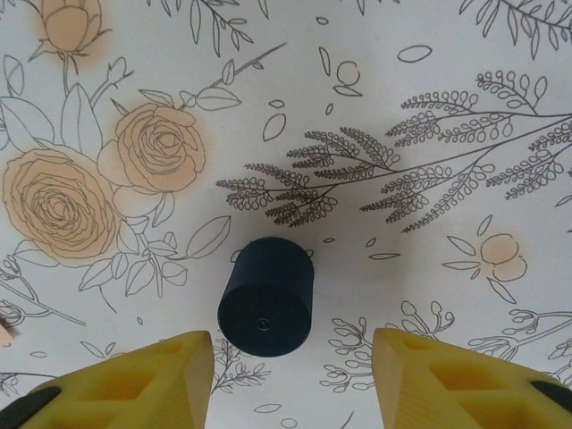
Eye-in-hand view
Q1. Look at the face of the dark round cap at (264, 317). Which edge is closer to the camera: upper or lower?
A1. Upper

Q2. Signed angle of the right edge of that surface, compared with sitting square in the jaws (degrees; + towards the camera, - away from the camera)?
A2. 7

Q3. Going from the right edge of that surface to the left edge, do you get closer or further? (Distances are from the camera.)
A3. Further

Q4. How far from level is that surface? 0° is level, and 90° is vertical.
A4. 2 degrees

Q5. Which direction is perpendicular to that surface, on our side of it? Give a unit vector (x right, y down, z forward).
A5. (-0.13, 0.36, -0.92)

